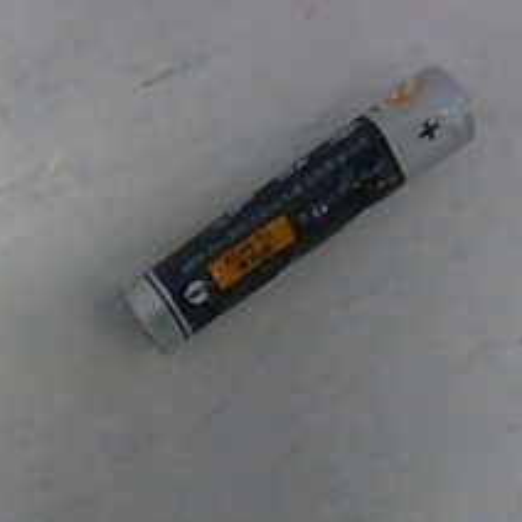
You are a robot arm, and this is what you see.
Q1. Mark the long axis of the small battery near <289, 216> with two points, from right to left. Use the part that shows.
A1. <464, 91> and <139, 322>

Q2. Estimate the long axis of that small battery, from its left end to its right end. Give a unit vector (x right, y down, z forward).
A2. x=0.82, y=-0.55, z=0.15

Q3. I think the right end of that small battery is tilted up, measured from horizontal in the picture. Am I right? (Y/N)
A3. Y

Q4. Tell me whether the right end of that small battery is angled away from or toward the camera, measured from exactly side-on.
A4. Away.

